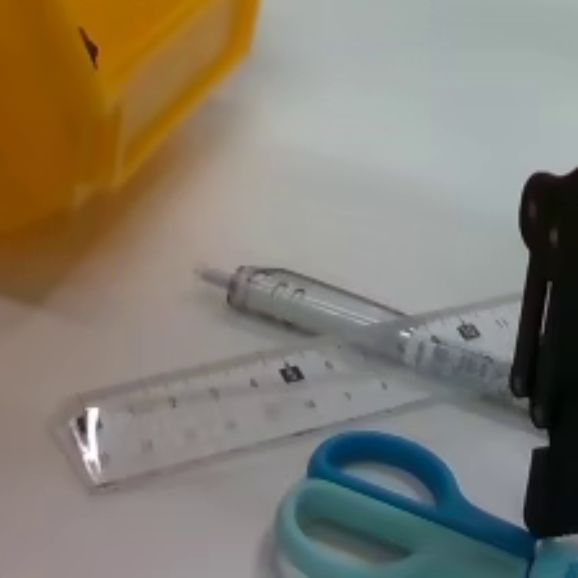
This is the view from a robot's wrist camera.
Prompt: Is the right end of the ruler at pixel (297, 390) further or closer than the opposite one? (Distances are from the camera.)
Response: Further.

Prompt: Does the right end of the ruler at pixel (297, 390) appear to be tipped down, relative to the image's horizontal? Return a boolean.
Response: False

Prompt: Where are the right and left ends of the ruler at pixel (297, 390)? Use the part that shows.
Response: (526, 333) and (56, 452)

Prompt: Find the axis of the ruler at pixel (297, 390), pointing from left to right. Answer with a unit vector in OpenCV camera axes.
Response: [0.89, -0.18, 0.42]

